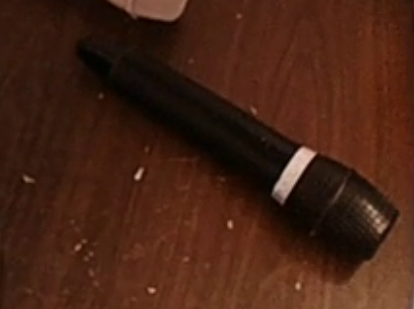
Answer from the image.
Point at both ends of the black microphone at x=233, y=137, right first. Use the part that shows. x=384, y=238 and x=79, y=42
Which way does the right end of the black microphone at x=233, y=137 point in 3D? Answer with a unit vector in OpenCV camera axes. [0.79, 0.52, -0.32]
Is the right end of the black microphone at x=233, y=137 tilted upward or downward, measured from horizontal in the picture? downward
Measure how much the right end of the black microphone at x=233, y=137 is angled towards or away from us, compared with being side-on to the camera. towards us by 19°
